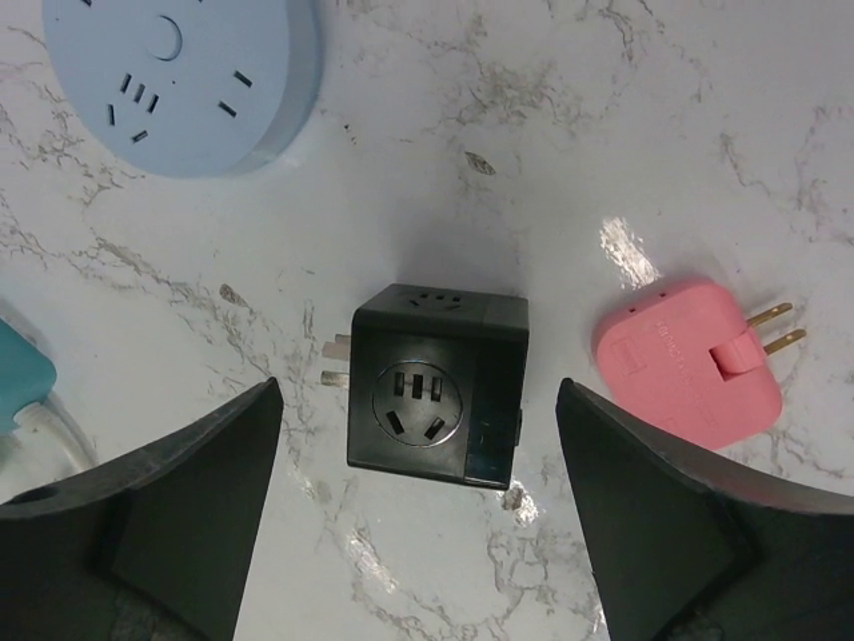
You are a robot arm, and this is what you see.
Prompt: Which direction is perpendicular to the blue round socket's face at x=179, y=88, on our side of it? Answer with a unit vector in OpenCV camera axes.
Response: (-0.19, 0.33, -0.93)

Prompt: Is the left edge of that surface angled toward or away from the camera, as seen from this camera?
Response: away

